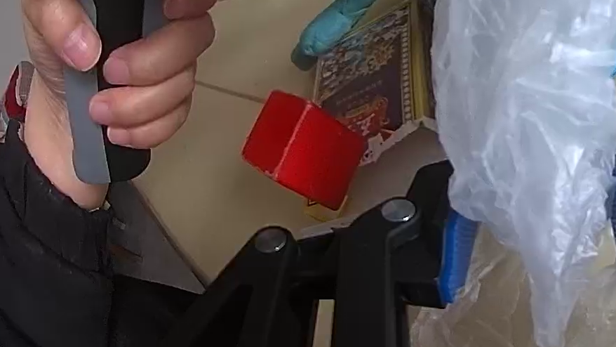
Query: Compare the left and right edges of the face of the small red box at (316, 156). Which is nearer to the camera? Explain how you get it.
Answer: Normal (right, down, forward): [0.48, 0.26, -0.84]
Result: left
